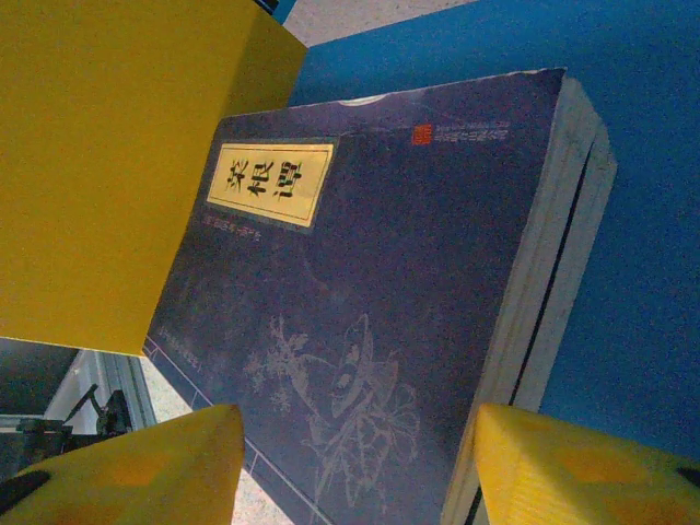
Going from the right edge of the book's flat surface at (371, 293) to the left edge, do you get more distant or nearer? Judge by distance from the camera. more distant
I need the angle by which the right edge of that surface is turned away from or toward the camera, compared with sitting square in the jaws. toward the camera by 43°
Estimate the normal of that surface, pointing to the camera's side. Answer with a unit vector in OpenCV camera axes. [-0.70, -0.24, -0.68]
